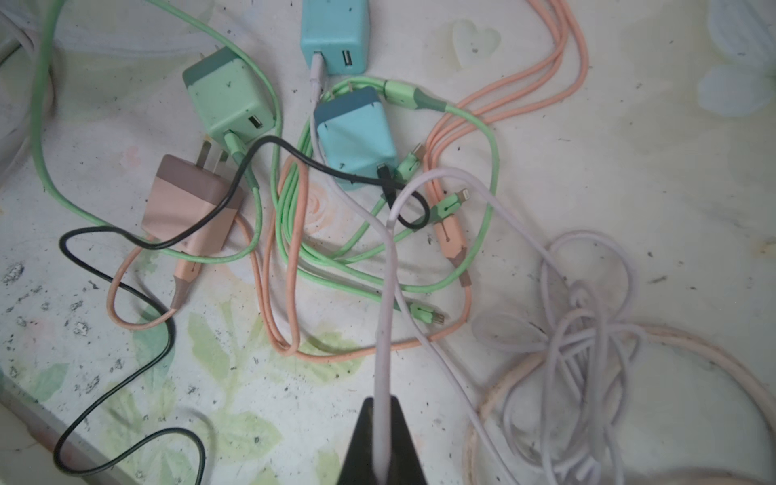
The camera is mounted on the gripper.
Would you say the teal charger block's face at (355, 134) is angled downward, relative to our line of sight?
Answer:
no
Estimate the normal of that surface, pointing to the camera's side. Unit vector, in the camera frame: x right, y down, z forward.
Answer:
[-0.08, -0.12, -0.99]
